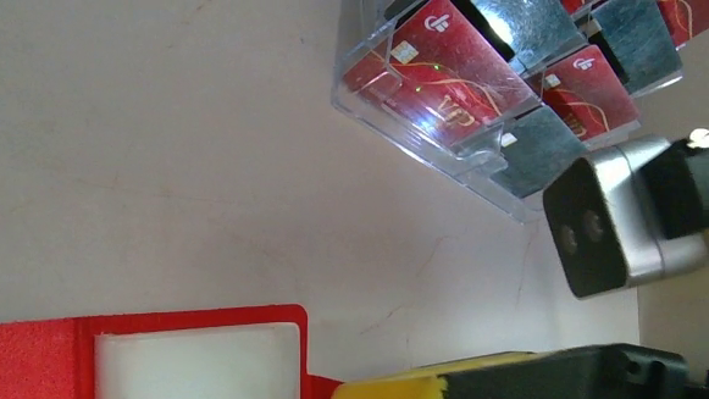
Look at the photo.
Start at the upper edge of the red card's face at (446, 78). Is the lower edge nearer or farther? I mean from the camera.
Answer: Farther
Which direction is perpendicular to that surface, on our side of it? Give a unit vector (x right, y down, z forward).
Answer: (0.14, 0.84, -0.52)
